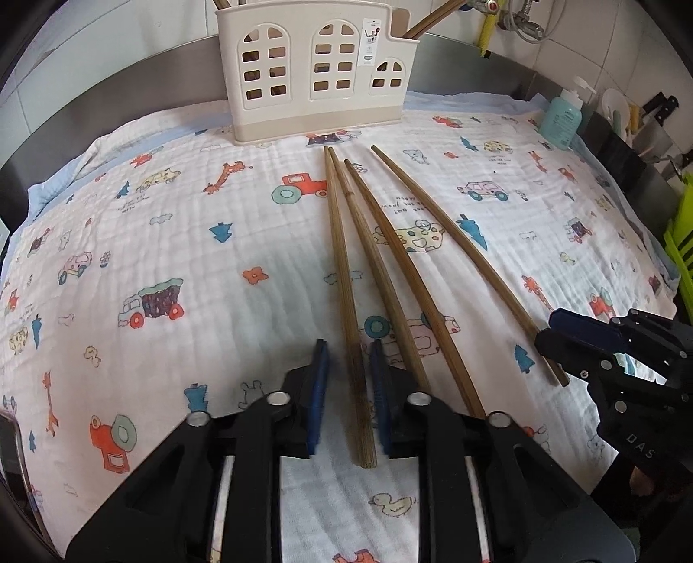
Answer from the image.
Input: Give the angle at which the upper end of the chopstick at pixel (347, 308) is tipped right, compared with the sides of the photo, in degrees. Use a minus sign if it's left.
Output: -8
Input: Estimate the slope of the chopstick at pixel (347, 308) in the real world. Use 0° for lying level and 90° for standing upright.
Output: 0 degrees
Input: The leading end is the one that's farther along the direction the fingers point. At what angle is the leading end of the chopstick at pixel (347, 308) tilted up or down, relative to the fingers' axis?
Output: up by 44 degrees
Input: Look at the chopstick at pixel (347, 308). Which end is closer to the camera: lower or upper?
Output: lower
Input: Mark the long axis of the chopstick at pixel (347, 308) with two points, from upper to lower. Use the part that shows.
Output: (326, 146) and (370, 468)
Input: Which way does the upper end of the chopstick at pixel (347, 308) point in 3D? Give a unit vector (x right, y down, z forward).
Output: x=-0.12, y=-0.86, z=0.50
